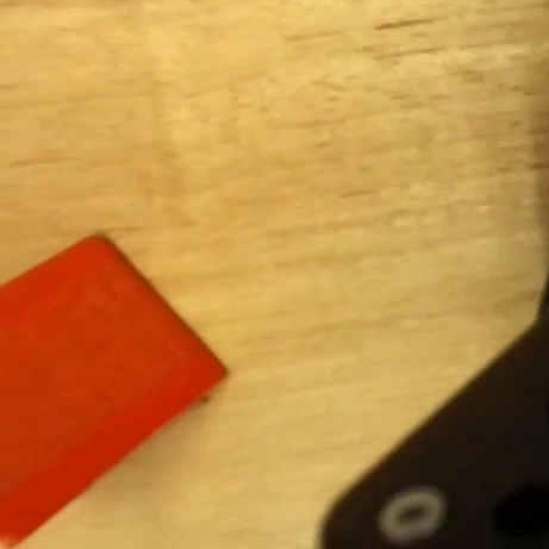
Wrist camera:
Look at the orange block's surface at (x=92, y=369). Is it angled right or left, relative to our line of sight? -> Right
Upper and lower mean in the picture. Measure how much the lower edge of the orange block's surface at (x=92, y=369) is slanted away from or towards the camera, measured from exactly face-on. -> Towards the camera by 16 degrees
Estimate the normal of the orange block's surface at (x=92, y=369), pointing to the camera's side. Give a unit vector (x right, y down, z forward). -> x=0.45, y=-0.32, z=-0.83
